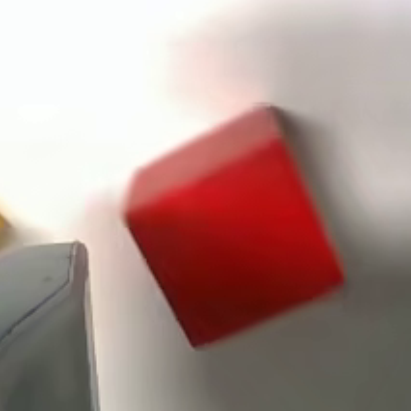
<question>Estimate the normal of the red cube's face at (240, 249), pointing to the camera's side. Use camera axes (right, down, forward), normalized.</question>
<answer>[0.03, 0.23, -0.97]</answer>
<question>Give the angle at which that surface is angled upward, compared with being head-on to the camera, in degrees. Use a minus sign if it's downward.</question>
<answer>-16</answer>
